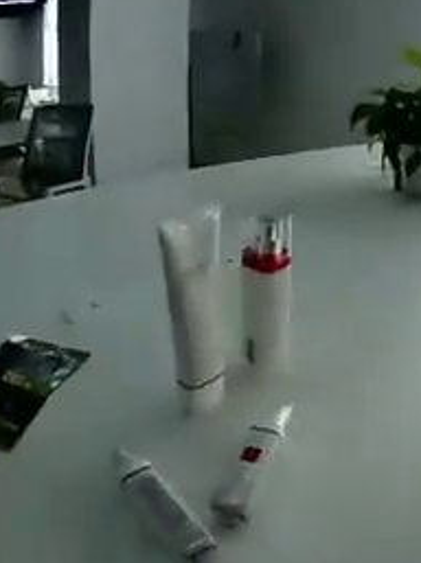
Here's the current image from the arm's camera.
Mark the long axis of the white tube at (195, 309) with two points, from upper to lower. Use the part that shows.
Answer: (189, 207) and (204, 410)
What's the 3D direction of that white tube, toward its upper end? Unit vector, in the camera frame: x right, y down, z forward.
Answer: [-0.04, -0.91, -0.42]
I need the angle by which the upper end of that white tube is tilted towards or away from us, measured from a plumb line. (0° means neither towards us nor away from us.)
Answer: 1° away from us
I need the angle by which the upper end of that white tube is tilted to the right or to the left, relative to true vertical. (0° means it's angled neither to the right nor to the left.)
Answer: 1° to the left
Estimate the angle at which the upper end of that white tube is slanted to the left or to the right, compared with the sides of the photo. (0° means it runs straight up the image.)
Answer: 4° to the left
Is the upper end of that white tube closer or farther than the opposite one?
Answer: Closer
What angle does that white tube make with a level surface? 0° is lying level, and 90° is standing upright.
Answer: 89°
